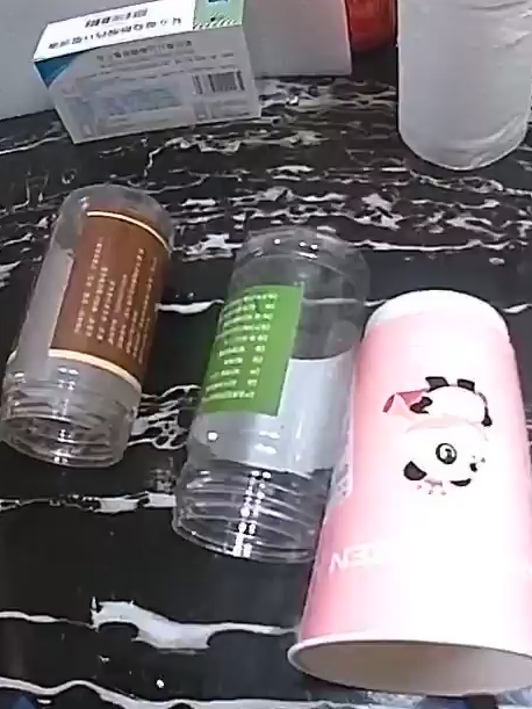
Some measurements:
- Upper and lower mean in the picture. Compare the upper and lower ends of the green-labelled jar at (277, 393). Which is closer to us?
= lower
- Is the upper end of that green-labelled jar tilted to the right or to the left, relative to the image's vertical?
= right
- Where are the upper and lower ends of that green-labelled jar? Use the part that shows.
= (313, 229) and (239, 557)
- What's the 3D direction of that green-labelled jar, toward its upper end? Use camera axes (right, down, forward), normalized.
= [0.20, -0.86, 0.47]
